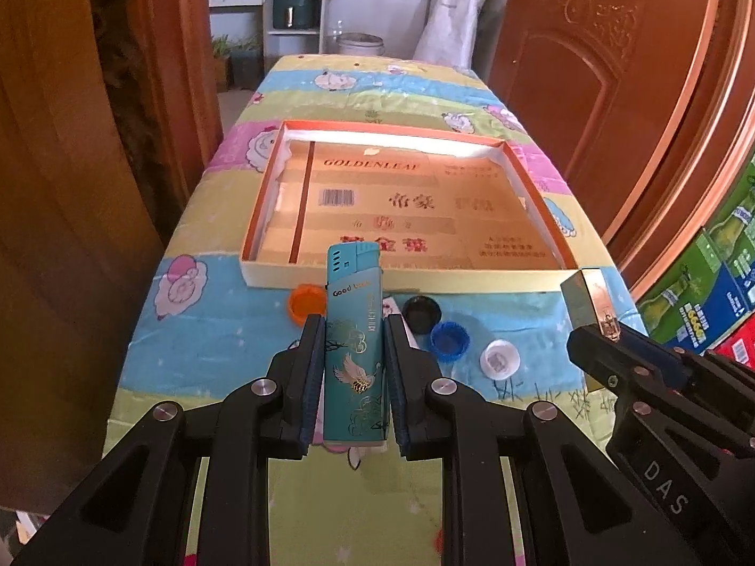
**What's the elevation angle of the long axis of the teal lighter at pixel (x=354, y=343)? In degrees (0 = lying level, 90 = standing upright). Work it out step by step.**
Ends: upper (x=355, y=241); lower (x=353, y=445)
Axis, lower to upper (right, down, forward): (-0.02, -0.91, 0.41)
Up: (0.13, -0.58, -0.81)
Result: 11°

